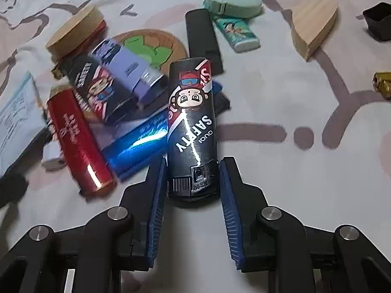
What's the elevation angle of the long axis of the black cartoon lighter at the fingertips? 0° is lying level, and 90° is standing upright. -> 10 degrees
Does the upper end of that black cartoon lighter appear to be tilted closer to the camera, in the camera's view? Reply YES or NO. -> NO
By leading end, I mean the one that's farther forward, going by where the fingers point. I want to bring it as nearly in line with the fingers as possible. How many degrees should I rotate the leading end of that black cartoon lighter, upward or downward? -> Turn it downward by 44 degrees
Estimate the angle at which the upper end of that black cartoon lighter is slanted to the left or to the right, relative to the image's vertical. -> To the left by 3 degrees
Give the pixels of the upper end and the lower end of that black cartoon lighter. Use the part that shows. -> <187, 57> and <196, 202>
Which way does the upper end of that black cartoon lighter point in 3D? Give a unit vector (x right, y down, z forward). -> [-0.06, -0.93, 0.35]
